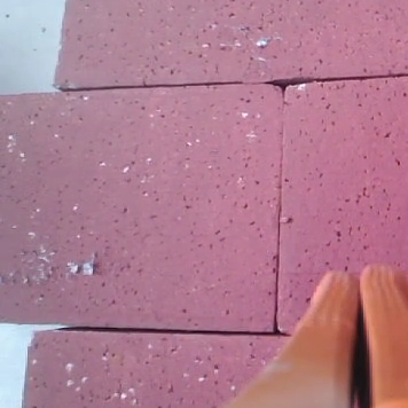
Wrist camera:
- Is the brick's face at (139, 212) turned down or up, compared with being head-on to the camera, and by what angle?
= 8 degrees up
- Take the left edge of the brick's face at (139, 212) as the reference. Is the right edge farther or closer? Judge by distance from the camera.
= Closer
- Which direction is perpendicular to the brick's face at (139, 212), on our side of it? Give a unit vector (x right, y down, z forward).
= [-0.45, -0.12, -0.88]
